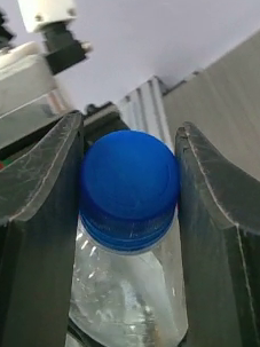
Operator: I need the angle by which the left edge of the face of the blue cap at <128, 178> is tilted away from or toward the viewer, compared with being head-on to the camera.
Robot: toward by 6 degrees
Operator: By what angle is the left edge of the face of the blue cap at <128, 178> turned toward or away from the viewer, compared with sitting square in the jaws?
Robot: toward by 6 degrees
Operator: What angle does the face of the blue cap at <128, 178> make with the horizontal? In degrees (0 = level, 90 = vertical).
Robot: 48 degrees
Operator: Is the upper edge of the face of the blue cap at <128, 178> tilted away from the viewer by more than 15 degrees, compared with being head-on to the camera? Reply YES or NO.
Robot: YES
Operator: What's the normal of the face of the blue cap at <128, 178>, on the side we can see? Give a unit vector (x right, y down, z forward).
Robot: [0.10, -0.42, -0.90]
